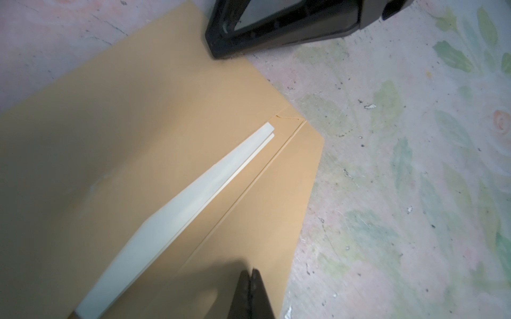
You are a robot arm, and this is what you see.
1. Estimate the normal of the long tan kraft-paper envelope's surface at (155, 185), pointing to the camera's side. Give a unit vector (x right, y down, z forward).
(0.28, -0.27, -0.92)
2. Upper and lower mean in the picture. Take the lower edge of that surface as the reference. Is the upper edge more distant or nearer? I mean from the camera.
More distant
